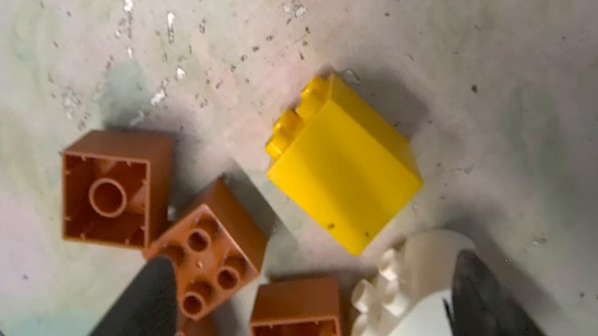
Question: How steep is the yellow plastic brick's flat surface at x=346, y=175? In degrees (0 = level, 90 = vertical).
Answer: 2°.

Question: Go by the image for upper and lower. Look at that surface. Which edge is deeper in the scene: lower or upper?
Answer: Lower.

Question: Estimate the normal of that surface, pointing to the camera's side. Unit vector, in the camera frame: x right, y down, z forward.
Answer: [-0.12, 0.42, -0.90]

